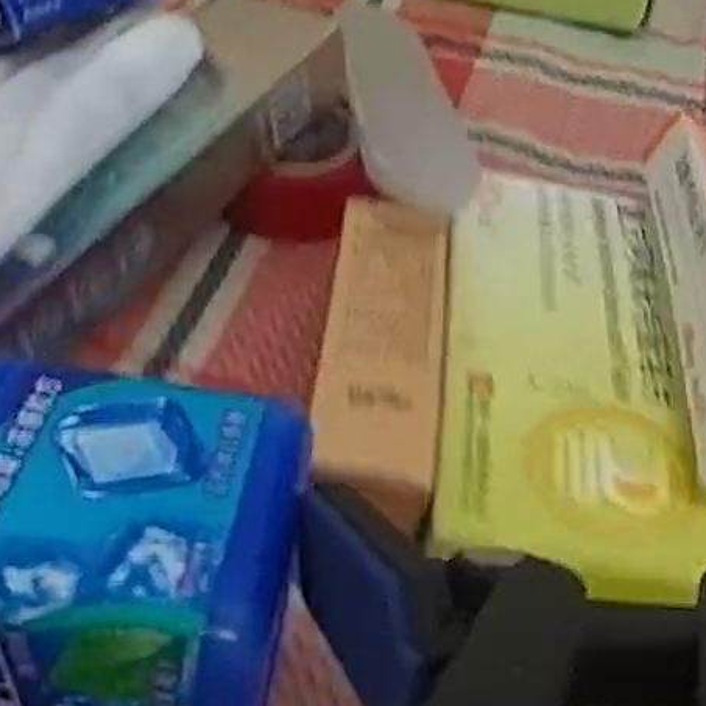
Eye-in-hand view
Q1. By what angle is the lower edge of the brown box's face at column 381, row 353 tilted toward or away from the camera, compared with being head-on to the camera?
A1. toward the camera by 47°

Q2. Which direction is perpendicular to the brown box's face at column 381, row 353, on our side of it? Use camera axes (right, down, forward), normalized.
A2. x=0.16, y=-0.72, z=-0.68

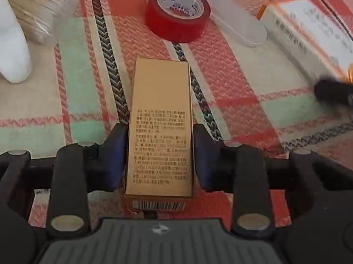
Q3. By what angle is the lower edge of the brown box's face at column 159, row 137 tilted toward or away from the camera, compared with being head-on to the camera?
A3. toward the camera by 27°

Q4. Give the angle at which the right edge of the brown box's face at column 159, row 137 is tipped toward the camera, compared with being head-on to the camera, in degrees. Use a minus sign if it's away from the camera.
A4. -4

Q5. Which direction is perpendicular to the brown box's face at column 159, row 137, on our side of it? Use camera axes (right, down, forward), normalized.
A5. x=0.10, y=-0.47, z=-0.88

